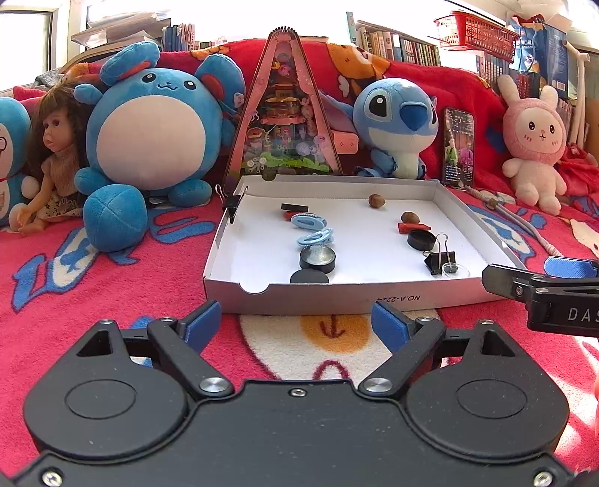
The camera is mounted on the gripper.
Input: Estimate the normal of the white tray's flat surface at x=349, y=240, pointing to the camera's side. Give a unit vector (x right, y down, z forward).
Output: (0.04, -0.83, -0.56)
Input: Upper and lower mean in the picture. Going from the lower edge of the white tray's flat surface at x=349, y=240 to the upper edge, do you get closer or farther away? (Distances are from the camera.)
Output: Farther away.
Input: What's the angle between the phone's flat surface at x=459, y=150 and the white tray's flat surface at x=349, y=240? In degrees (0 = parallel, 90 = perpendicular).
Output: 69 deg.
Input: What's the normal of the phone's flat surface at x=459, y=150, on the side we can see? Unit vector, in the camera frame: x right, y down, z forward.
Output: (-0.01, 0.22, -0.98)
